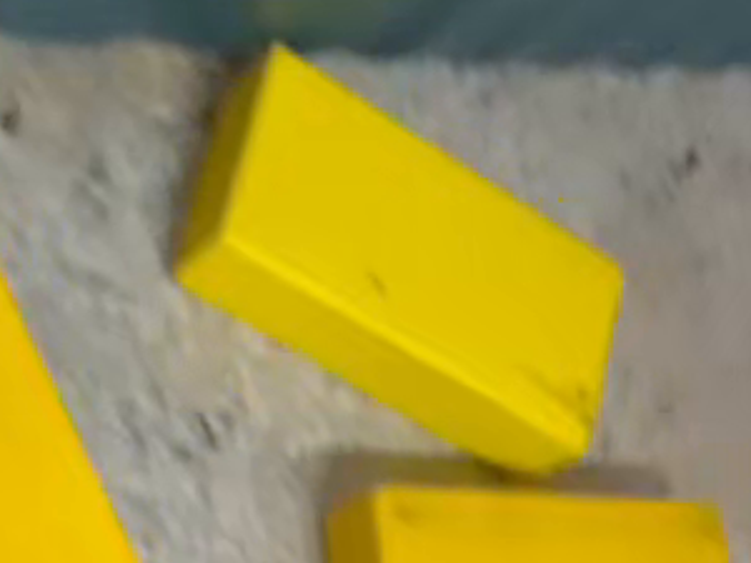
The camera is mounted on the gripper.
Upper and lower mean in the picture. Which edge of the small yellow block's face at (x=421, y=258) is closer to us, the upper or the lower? Lower
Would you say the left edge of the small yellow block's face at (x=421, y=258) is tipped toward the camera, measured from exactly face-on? Yes
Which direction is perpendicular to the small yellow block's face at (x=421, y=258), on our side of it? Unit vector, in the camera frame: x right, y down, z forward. (0.55, -0.37, -0.75)
